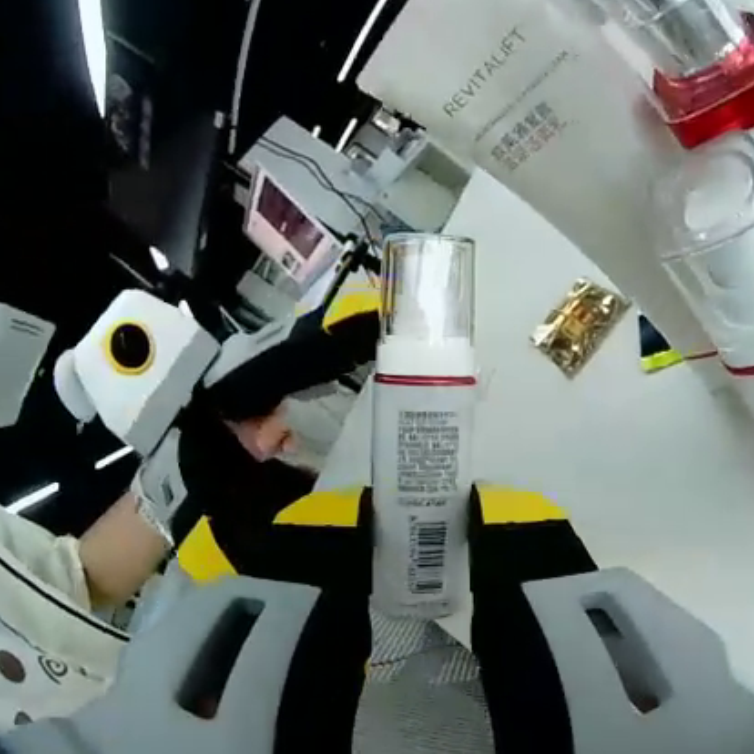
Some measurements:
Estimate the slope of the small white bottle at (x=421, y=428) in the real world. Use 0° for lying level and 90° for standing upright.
30°
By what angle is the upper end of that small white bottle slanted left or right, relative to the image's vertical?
1° left
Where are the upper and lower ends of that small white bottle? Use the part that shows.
(x=419, y=235) and (x=423, y=618)
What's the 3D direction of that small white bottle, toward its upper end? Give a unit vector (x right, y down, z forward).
[-0.01, -1.00, -0.07]
